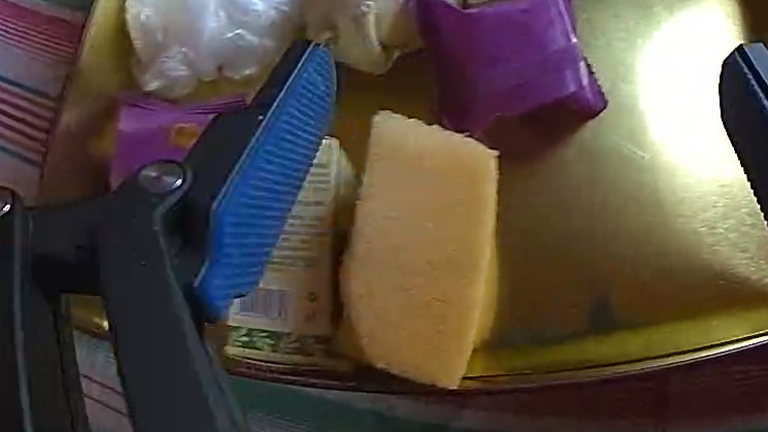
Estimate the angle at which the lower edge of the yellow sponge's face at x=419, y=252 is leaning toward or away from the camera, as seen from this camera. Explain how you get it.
Normal (right, down, forward): x=-0.11, y=-0.25, z=-0.96
Result: Toward the camera by 11 degrees.
